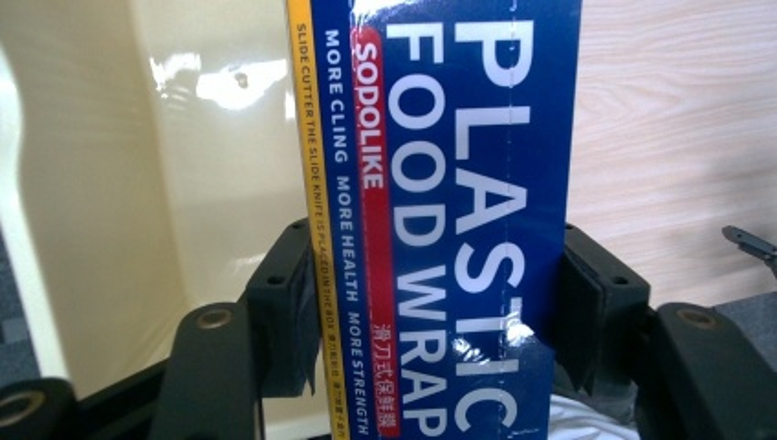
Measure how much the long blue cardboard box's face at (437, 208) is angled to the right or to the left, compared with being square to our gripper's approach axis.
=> to the right by 2 degrees
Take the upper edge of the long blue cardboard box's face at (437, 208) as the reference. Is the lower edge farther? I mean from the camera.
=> yes
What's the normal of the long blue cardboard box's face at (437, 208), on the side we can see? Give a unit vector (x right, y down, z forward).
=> [0.03, 0.25, -0.97]
